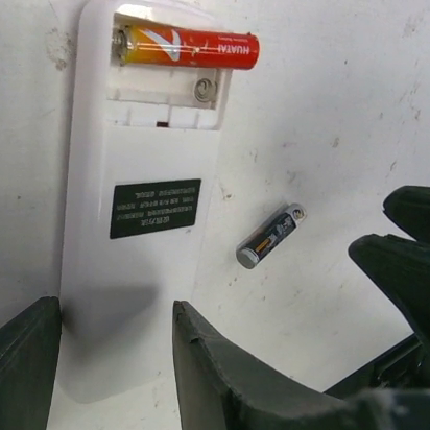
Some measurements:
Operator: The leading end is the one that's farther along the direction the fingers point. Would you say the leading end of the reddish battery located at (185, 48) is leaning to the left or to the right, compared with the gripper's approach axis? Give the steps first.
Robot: Ends: right (258, 55); left (114, 42)
Axis, left to right (right, down, forward): x=0.81, y=-0.07, z=0.58
Fingers: x=-0.11, y=-0.71, z=0.69
Result: right
